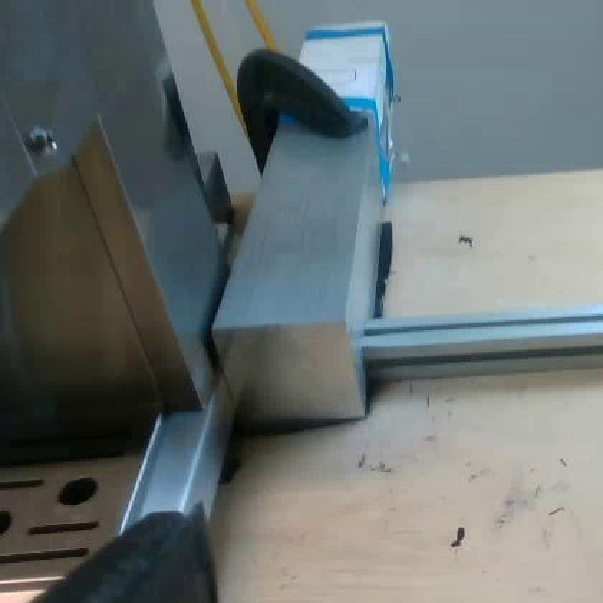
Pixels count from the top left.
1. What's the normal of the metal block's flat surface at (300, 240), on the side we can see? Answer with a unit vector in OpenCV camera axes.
(-0.17, -0.82, -0.54)
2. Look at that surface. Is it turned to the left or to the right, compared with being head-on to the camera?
Left.
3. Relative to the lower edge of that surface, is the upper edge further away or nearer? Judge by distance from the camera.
Further away.
